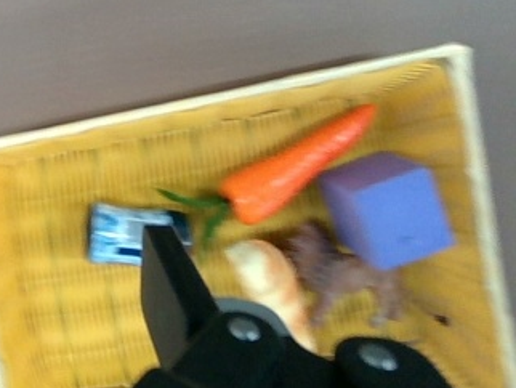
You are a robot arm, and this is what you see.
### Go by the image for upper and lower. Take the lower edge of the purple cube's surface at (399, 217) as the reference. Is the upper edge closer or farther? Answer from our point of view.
closer

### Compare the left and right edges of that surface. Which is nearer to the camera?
the left edge

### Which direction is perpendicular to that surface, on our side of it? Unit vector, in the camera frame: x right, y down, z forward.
x=0.30, y=0.25, z=-0.92

